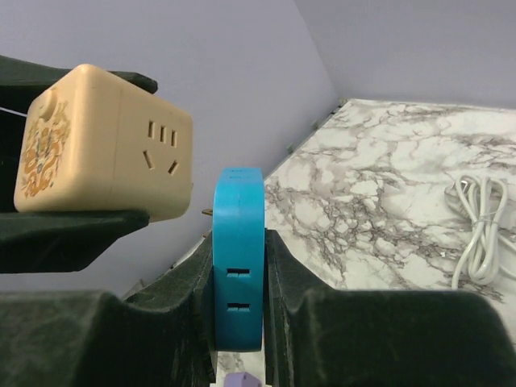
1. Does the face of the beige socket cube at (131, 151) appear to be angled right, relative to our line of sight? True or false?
true
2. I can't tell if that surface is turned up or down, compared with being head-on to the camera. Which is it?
up
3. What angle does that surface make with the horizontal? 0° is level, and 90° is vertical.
89 degrees
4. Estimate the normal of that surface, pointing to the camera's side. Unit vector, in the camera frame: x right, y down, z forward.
[0.82, -0.13, -0.56]
